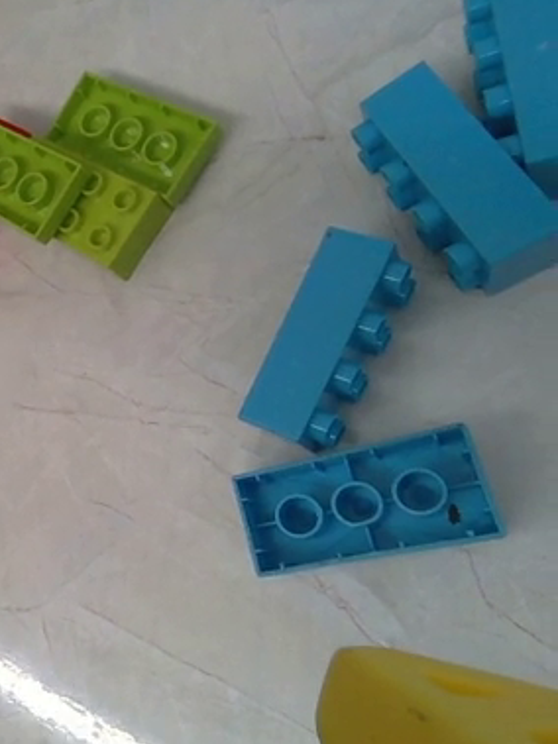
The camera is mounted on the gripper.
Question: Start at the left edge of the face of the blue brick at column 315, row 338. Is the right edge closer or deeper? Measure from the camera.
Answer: Closer.

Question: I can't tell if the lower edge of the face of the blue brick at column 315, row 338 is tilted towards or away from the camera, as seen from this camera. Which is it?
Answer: Towards.

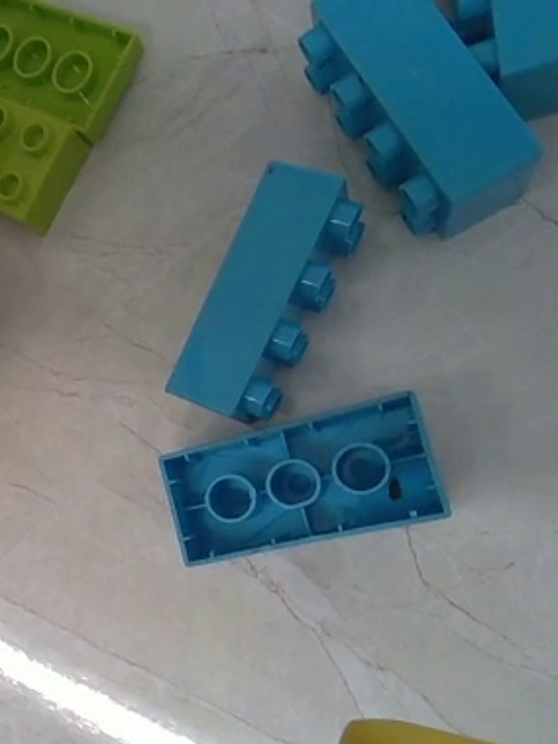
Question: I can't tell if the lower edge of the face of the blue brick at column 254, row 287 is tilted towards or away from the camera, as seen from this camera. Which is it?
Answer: Towards.

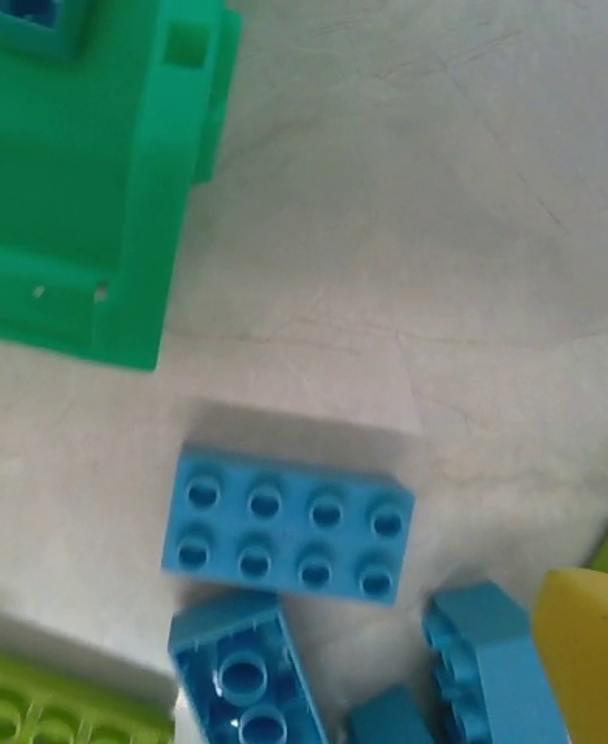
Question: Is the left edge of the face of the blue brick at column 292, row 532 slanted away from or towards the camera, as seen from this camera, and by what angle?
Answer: Towards by 8 deg.

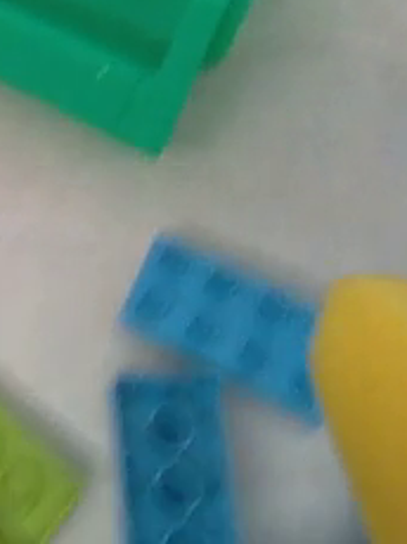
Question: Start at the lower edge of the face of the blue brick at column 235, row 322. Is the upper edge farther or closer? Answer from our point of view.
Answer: Farther.

